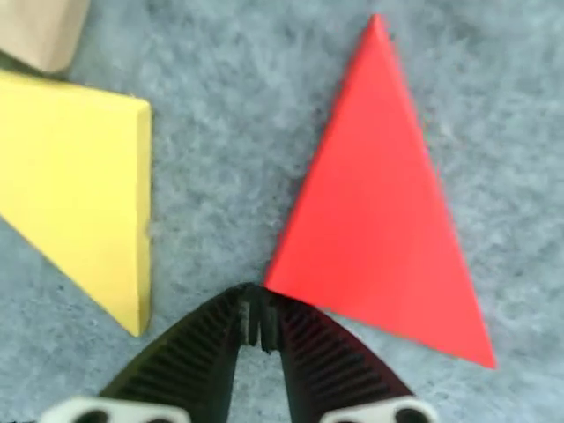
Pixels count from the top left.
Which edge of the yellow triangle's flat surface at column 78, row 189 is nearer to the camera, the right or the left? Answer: the right edge
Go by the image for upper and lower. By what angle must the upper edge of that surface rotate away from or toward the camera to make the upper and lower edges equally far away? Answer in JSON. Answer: {"turn": "away", "degrees": 29}
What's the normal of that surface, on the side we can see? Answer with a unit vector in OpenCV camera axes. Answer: [-0.07, 0.47, -0.88]
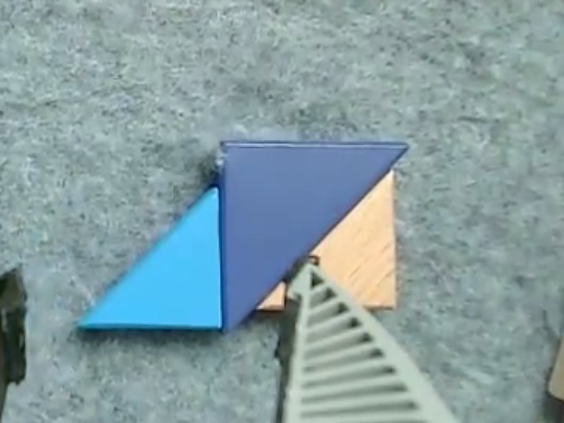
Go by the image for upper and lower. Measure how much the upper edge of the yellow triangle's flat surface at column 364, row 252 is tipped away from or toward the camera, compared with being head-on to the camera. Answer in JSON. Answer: {"direction": "none", "degrees": 0}
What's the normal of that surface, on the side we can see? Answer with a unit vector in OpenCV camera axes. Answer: [0.33, -0.05, -0.94]
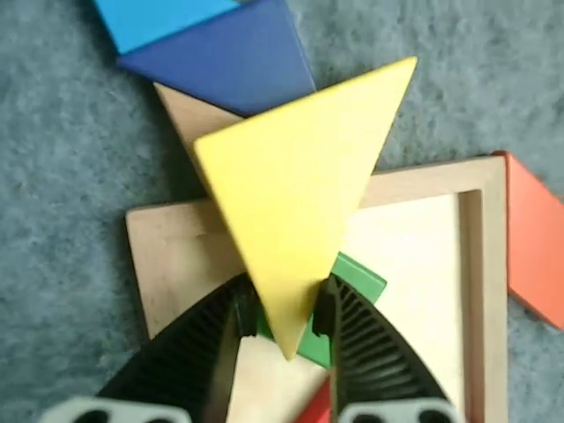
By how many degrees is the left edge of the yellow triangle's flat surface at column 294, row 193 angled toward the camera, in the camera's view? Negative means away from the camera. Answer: 17
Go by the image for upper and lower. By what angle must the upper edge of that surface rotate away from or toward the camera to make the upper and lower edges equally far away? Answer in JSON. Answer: {"turn": "away", "degrees": 11}
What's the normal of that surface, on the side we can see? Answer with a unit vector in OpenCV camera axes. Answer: [0.26, 0.23, -0.94]
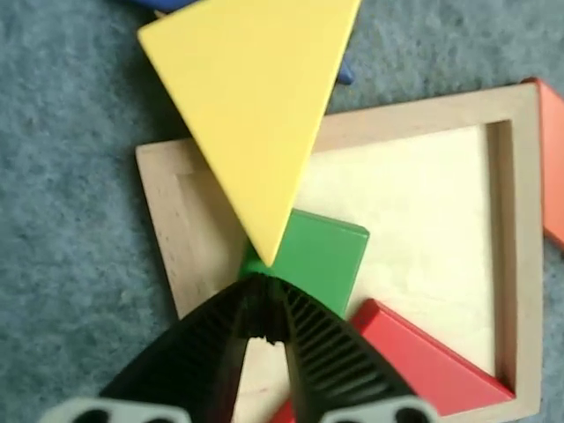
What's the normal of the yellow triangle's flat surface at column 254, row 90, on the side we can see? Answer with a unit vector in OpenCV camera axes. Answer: [0.07, 0.21, -0.98]
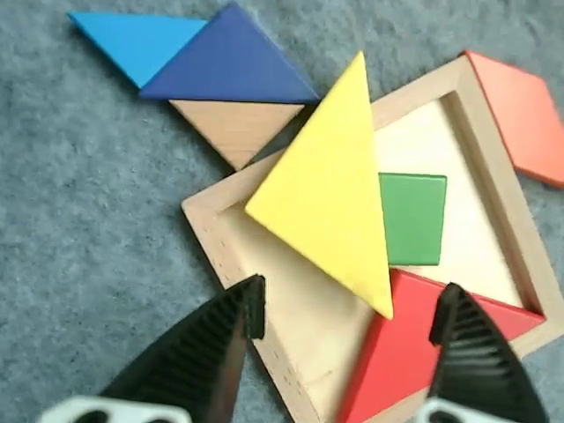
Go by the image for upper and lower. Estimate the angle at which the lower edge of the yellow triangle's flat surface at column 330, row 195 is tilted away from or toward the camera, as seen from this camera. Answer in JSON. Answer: {"direction": "away", "degrees": 3}
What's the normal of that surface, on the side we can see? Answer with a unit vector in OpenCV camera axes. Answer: [0.05, 0.09, -0.99]
